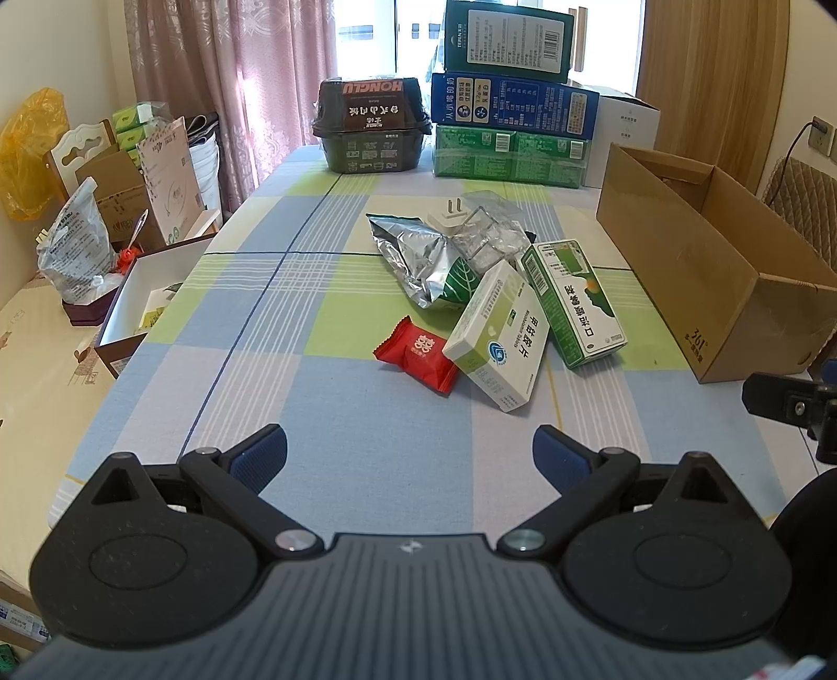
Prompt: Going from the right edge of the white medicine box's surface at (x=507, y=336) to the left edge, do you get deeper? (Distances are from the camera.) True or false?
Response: false

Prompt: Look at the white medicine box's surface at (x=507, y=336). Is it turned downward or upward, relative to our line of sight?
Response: up

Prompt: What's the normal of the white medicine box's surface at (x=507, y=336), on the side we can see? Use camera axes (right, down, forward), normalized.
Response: x=0.56, y=-0.42, z=-0.72

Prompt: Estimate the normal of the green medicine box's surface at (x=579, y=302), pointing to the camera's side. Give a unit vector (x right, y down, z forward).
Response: x=0.15, y=-0.37, z=-0.92

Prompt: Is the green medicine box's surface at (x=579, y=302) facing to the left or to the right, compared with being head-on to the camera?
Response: right

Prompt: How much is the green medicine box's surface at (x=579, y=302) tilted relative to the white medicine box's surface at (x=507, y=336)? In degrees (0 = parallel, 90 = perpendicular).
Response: 27°

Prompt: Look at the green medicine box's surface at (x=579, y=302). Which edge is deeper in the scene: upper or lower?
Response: upper

